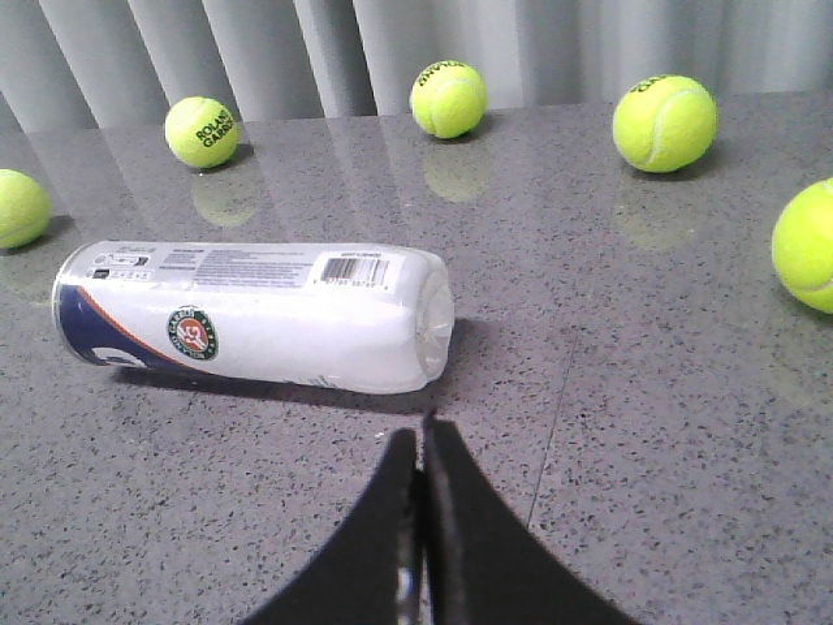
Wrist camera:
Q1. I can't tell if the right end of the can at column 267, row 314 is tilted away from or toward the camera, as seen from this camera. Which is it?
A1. toward the camera

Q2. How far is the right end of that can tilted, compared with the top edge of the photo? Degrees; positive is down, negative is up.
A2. 5

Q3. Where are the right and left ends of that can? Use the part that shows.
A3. column 453, row 329 and column 52, row 296

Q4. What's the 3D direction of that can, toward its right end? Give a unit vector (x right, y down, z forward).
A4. x=0.93, y=0.07, z=-0.36

